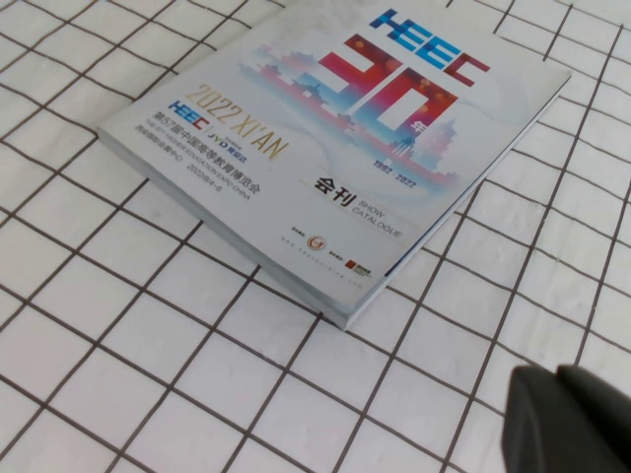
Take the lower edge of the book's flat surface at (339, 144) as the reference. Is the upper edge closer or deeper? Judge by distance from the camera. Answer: Deeper
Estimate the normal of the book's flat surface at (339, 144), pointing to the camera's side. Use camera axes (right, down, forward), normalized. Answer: x=0.14, y=-0.56, z=-0.81
